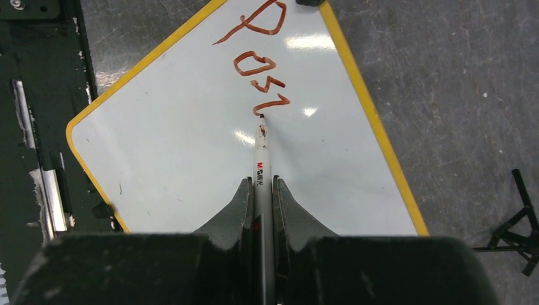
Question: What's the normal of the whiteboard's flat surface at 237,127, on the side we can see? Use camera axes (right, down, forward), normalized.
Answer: (-0.36, 0.38, -0.85)

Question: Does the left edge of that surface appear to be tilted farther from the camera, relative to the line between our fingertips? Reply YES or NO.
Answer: YES

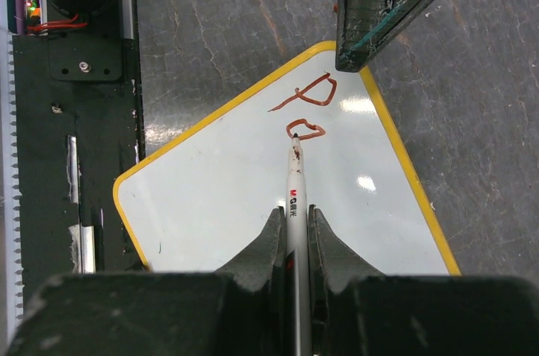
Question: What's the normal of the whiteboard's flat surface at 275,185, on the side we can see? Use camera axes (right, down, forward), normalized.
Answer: (-0.49, 0.24, -0.84)

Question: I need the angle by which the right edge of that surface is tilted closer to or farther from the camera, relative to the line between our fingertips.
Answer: 24 deg closer to the camera

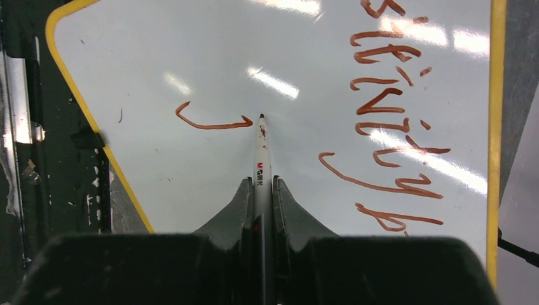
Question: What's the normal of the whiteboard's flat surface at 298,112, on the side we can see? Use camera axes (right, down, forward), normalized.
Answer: (-0.25, 0.43, -0.87)

